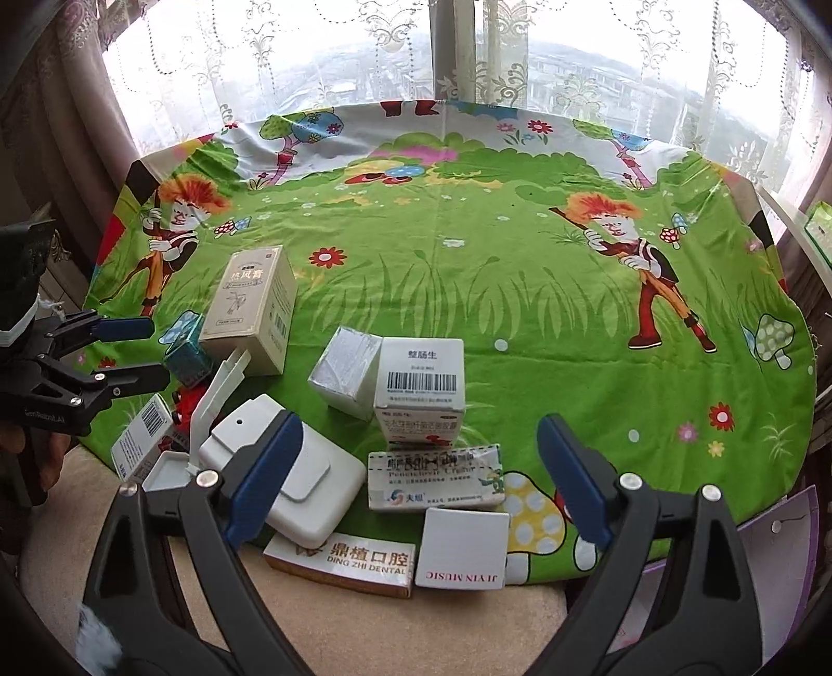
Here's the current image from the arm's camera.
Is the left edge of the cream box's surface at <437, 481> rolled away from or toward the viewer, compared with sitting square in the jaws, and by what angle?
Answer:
Away by 2 degrees.
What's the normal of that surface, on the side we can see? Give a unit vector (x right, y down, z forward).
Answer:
(-0.05, -0.55, -0.83)
